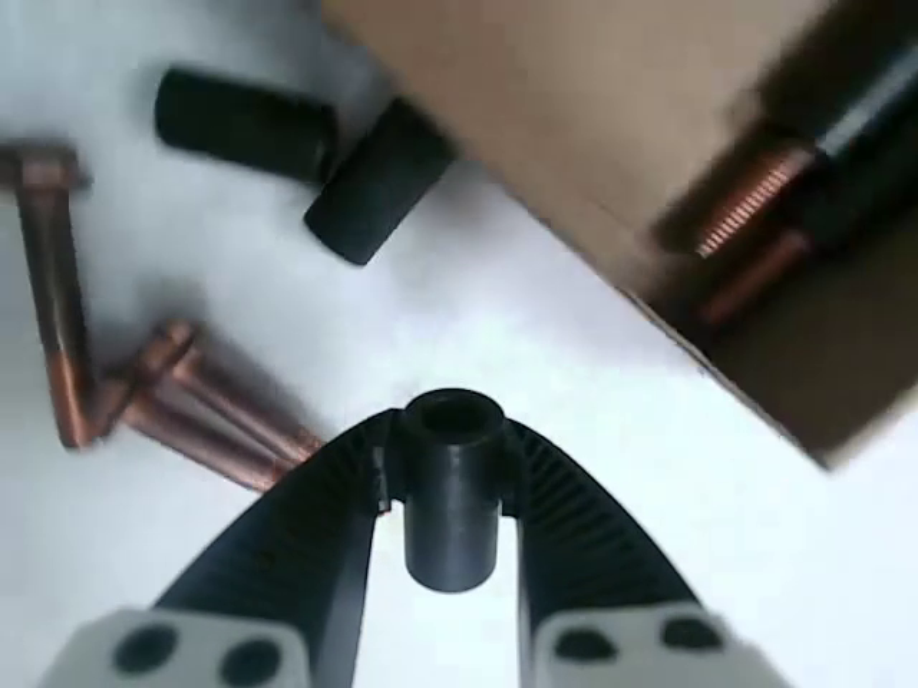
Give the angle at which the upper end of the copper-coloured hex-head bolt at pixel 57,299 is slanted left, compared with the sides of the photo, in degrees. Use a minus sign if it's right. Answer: 8
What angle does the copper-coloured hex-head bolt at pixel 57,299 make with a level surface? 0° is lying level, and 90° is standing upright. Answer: 6 degrees
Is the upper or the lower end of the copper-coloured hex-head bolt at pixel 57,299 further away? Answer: the lower end
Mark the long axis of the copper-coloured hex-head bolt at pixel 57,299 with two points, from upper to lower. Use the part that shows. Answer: 35,143 and 79,448
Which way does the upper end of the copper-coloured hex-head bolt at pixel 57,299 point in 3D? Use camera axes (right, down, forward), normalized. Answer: x=0.03, y=-0.95, z=-0.30
